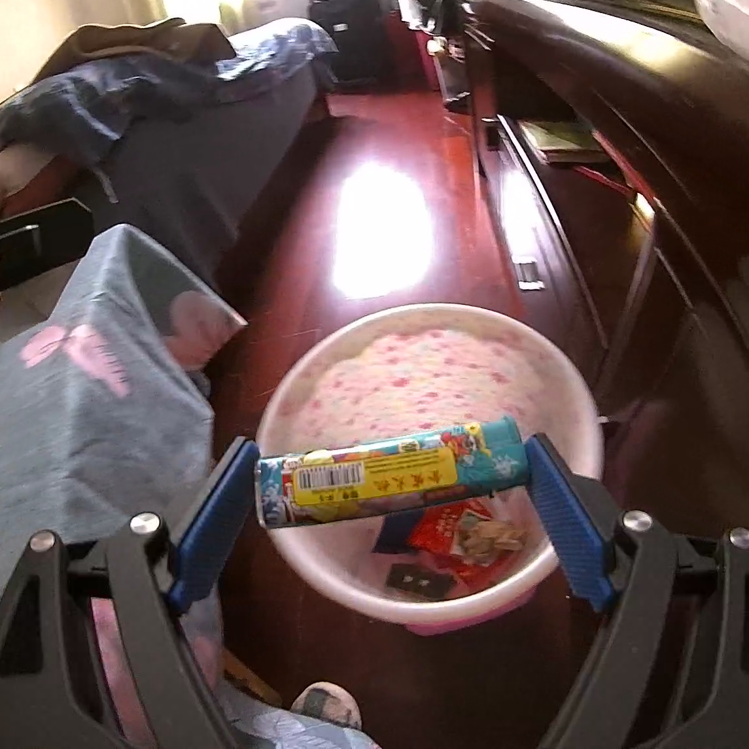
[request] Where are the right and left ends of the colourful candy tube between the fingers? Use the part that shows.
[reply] (524, 448) and (254, 495)
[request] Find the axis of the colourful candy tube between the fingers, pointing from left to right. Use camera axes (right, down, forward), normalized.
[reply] x=0.99, y=-0.16, z=0.04
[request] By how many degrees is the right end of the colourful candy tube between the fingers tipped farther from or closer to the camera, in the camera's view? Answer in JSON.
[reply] {"direction": "farther", "degrees": 2}
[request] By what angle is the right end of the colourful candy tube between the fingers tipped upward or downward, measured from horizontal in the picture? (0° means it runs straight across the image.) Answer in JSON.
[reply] {"direction": "up", "degrees": 10}
